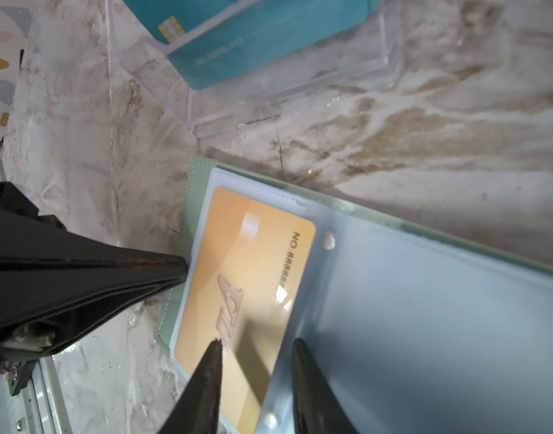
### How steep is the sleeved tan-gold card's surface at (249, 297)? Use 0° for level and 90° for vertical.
4 degrees.

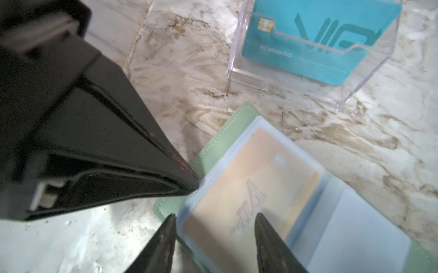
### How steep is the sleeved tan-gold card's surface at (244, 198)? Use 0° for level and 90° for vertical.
2 degrees.

